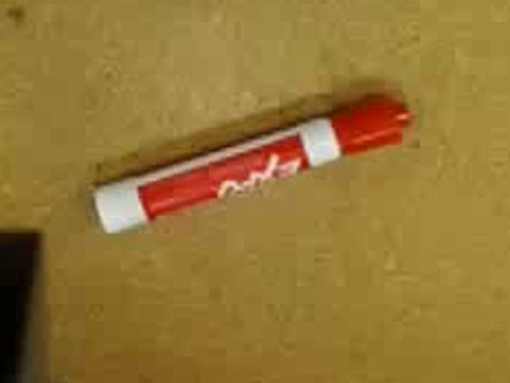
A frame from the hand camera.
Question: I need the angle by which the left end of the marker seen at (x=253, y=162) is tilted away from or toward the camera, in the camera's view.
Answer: 4 deg away from the camera.

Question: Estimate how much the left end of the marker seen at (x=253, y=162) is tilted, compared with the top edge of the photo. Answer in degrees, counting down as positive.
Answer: 18

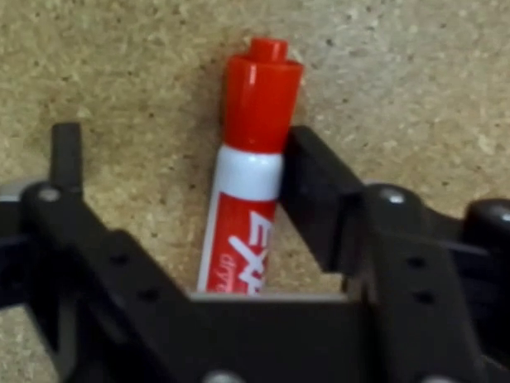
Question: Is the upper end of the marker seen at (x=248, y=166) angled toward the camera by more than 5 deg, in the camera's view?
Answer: Yes.

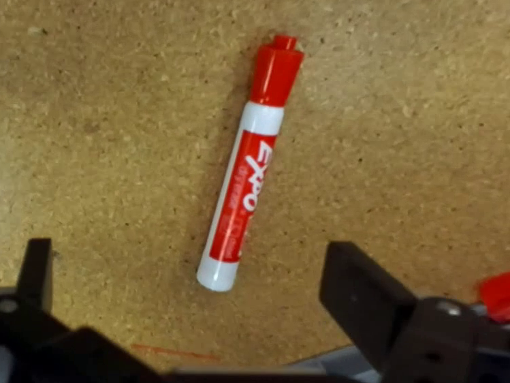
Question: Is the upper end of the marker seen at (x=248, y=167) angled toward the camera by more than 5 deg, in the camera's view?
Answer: Yes.

